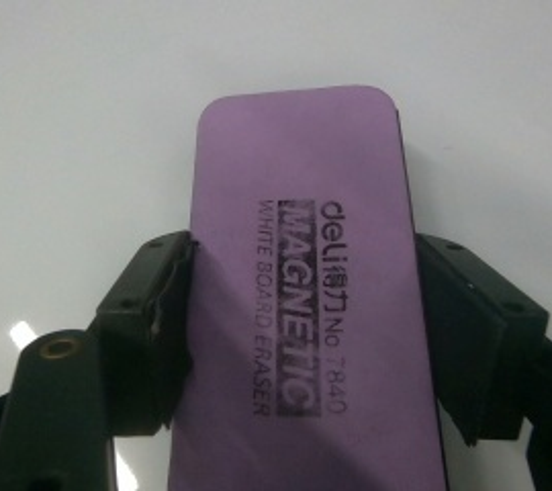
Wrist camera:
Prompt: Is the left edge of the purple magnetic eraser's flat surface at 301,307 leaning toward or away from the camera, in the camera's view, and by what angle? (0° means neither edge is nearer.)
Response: 2° away

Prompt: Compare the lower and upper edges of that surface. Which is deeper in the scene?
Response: Upper

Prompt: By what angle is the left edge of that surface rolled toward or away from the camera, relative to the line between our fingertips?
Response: 8° away

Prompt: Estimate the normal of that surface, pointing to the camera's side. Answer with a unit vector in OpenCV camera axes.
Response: (-0.08, -0.35, -0.93)

